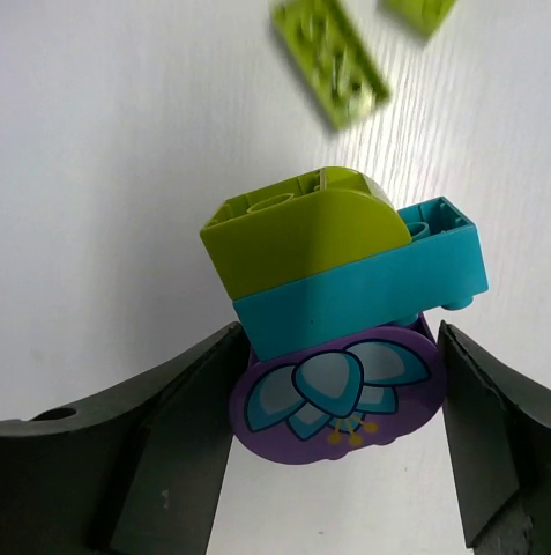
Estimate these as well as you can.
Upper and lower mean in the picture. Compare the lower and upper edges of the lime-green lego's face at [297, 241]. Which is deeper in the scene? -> Lower
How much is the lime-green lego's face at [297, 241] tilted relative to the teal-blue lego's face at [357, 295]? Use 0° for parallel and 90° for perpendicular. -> 1 degree
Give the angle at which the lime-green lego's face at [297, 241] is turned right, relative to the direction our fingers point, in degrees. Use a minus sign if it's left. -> 5
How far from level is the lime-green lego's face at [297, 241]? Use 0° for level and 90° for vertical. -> 11 degrees
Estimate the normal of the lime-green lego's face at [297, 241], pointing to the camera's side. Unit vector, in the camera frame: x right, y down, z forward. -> (-0.10, 0.37, -0.92)
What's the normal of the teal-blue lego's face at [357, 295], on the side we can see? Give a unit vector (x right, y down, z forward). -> (-0.09, 0.36, -0.93)
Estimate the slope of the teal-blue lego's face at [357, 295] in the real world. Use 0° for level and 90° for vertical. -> 10 degrees
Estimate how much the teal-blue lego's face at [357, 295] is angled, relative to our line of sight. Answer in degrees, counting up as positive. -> -23
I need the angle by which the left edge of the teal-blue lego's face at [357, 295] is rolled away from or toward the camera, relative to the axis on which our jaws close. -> Toward by 5 degrees
